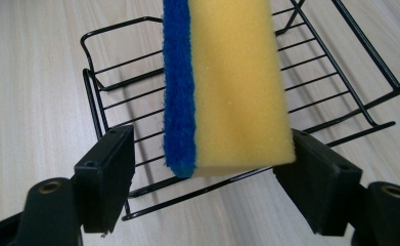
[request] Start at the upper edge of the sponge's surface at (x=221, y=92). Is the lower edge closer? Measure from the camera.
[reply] Yes.
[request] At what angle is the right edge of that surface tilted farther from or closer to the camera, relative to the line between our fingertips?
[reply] 1° closer.
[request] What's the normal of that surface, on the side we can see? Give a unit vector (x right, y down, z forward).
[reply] [0.06, -0.28, -0.96]
